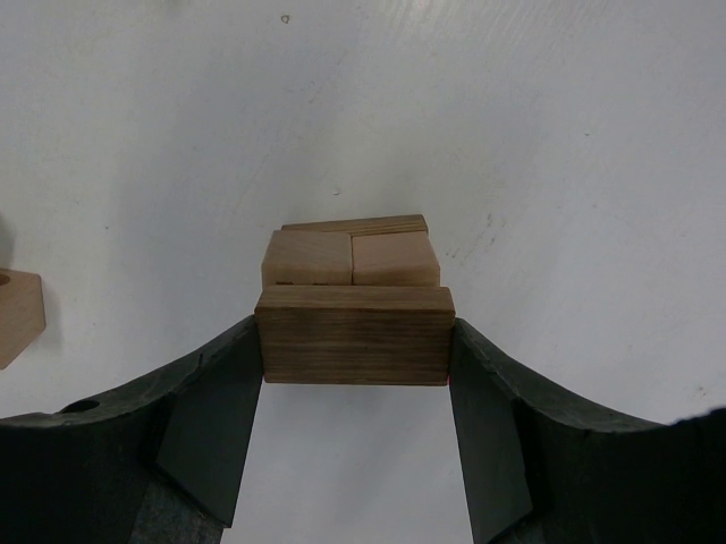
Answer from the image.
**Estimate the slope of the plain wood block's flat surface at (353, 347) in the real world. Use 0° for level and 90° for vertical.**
4 degrees

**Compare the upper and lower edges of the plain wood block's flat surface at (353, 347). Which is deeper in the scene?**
Lower

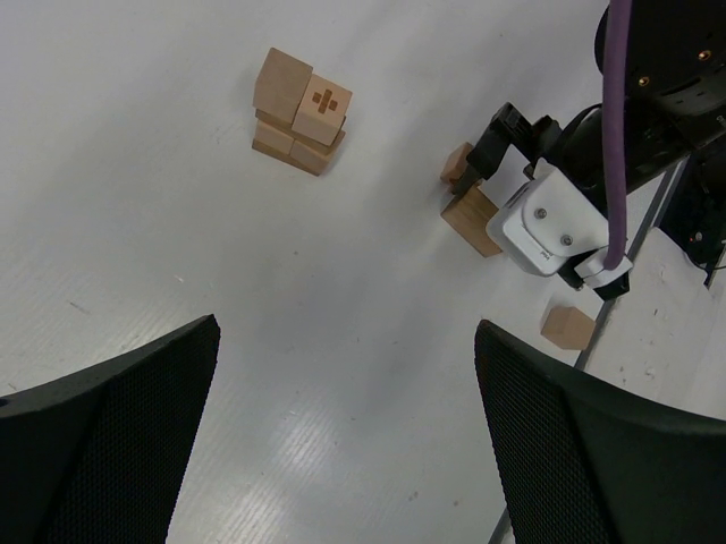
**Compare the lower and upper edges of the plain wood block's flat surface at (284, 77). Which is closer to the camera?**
Lower

